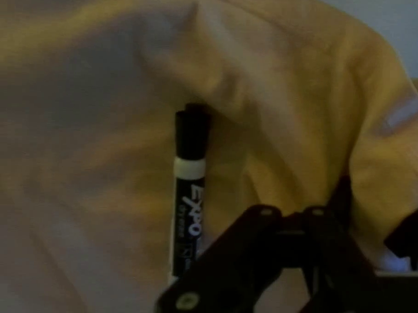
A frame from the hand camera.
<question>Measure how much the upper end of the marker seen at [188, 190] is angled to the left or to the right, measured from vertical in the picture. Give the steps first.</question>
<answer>Ends: upper [195, 104]; lower [181, 283]
Result: Right by 4°</answer>
